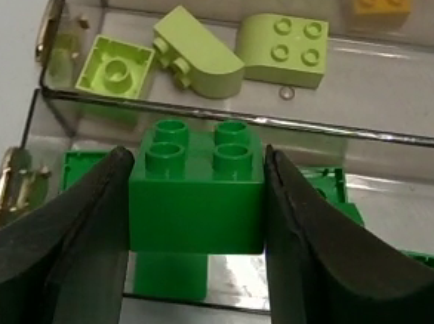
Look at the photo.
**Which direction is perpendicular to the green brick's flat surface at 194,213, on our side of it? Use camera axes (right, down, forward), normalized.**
x=-0.04, y=0.41, z=-0.91

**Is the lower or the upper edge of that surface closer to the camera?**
upper

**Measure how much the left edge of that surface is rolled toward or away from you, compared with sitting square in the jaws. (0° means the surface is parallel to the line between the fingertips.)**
away by 2 degrees

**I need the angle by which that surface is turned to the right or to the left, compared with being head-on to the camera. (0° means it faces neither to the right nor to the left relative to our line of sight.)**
left by 5 degrees

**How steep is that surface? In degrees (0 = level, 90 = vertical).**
40 degrees

